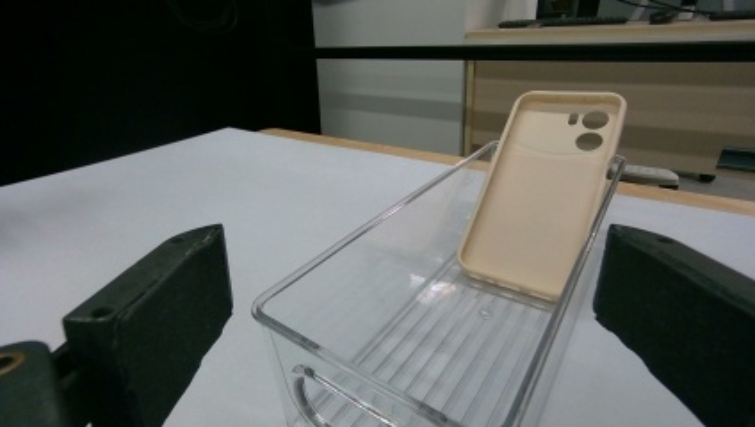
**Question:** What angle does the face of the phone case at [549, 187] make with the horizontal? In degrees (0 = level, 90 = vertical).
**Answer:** 34°.

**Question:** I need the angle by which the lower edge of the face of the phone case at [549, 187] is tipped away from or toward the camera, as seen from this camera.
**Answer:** 35° toward.

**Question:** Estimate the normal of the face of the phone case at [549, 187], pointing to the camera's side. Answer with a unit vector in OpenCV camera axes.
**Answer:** (-0.33, -0.53, -0.78)

